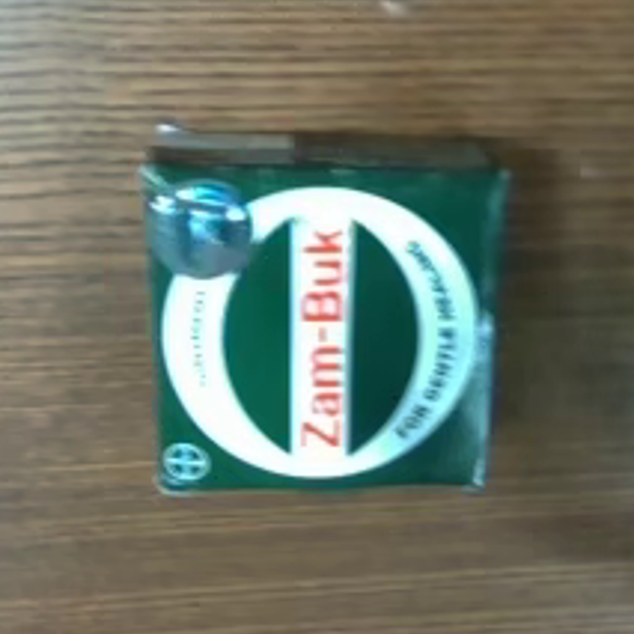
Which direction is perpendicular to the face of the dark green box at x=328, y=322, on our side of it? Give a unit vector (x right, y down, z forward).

(0.02, 0.39, -0.92)

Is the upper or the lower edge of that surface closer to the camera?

Upper

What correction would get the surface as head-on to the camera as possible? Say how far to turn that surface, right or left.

Turn it 2 degrees left

